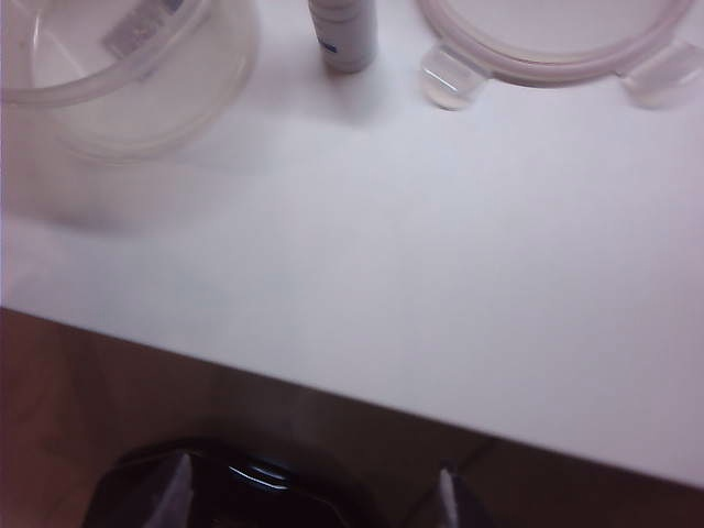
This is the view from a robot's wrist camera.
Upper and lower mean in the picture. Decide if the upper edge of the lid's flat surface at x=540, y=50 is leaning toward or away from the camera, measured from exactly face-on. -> away
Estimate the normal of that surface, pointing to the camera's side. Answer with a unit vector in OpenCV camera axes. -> x=-0.13, y=-0.18, z=-0.97
